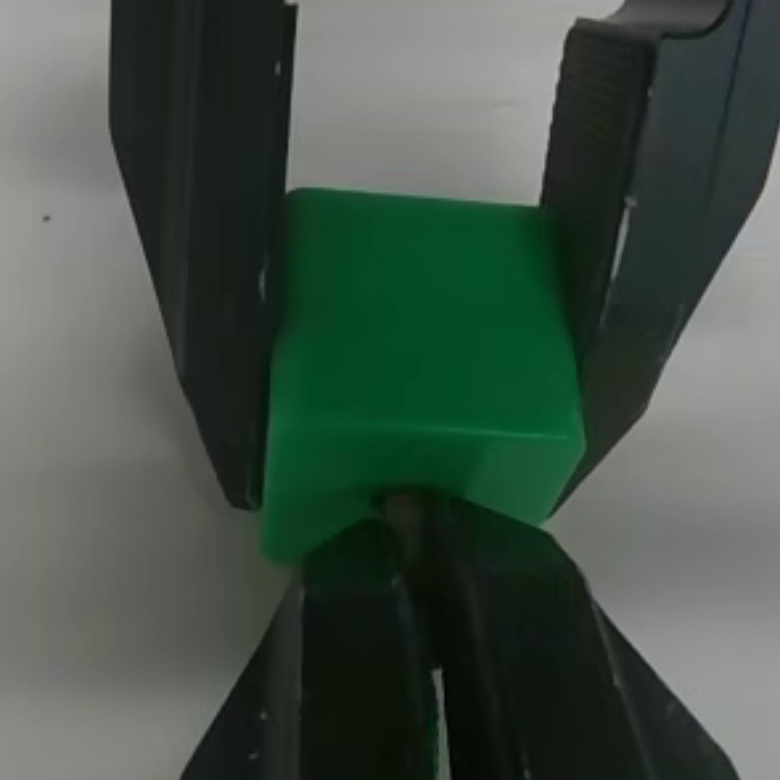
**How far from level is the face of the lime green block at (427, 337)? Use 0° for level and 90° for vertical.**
3°

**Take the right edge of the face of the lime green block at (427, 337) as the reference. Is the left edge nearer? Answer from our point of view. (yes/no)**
Yes

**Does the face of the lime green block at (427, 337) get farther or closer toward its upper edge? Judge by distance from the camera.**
Farther

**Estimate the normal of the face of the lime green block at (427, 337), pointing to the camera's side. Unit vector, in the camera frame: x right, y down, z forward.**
x=0.12, y=-0.54, z=-0.83

